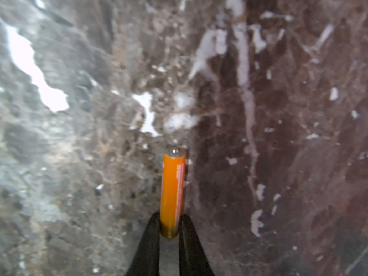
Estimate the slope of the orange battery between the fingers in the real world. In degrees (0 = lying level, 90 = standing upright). 7 degrees.
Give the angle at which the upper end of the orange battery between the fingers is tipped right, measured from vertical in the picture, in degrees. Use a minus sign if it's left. 5
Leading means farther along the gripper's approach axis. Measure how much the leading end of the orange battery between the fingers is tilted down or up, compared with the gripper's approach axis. 75 degrees up.
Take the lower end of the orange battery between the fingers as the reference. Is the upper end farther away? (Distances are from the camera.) No.
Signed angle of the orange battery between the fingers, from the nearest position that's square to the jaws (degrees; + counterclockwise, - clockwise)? -5
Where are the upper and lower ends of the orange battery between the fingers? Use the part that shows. [176, 146] and [168, 239]
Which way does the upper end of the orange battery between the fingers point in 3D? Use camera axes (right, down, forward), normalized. x=0.10, y=-0.96, z=-0.26
